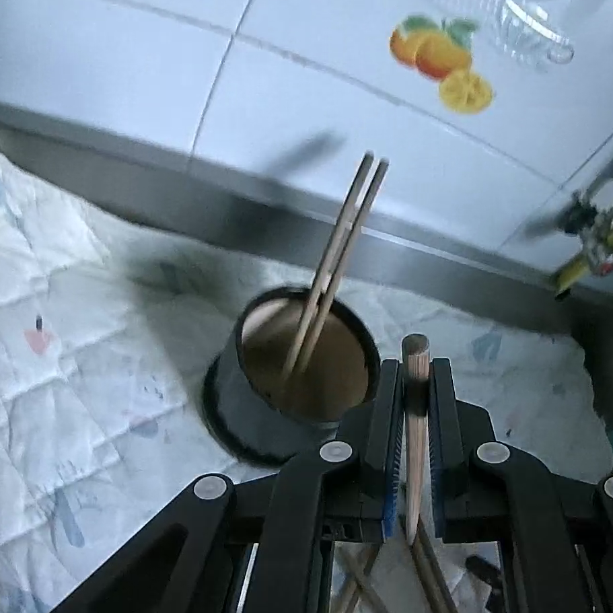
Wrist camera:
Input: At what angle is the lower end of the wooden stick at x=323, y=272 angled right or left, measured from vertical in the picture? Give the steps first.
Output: Ends: lower x=280, y=393; upper x=371, y=153
Result: 21° left
